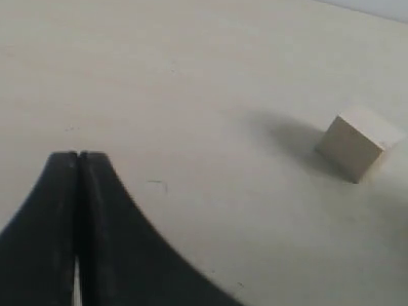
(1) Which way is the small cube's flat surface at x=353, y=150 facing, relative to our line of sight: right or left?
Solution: left
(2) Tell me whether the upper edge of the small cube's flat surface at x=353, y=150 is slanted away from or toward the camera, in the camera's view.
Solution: toward
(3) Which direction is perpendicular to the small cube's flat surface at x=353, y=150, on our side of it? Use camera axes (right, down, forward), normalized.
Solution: [-0.65, 0.28, -0.71]
